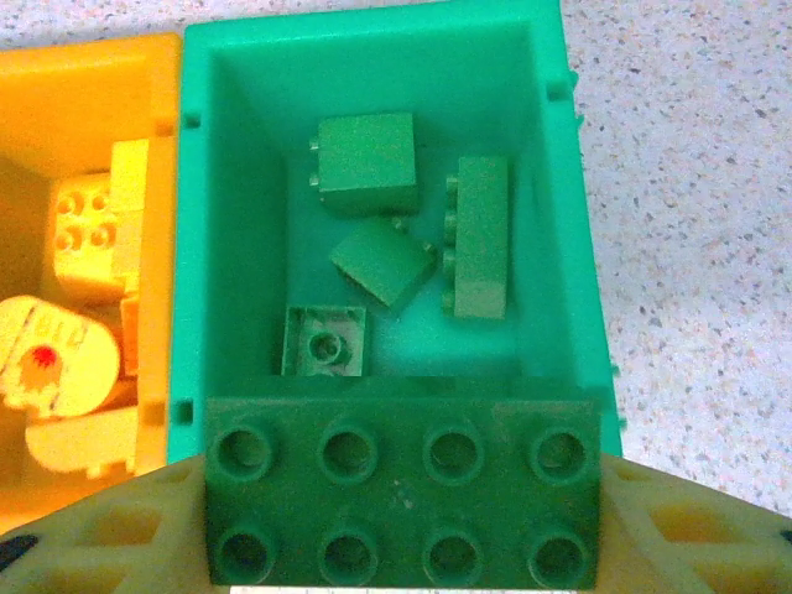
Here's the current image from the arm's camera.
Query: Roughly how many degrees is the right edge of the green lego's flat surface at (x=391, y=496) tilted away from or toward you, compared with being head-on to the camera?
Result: toward by 3 deg
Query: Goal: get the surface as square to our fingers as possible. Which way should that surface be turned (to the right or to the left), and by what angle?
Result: turn it right by 1 deg
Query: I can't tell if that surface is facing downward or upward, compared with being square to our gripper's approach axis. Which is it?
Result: up
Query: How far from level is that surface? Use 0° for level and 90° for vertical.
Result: 14 deg
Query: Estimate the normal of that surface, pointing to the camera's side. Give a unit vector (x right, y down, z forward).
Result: (-0.04, 0.05, -1.00)
